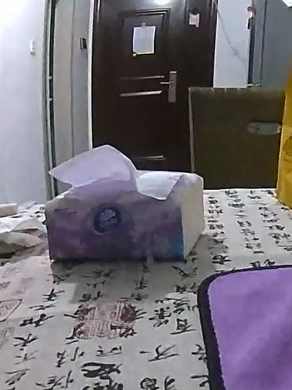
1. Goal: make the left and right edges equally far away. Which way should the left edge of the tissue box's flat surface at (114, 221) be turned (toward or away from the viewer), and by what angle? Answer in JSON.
{"turn": "toward", "degrees": 21}
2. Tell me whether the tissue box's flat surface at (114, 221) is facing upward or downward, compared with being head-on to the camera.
Down.
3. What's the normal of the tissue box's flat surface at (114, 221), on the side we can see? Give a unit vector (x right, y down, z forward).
[-0.29, 0.15, -0.94]
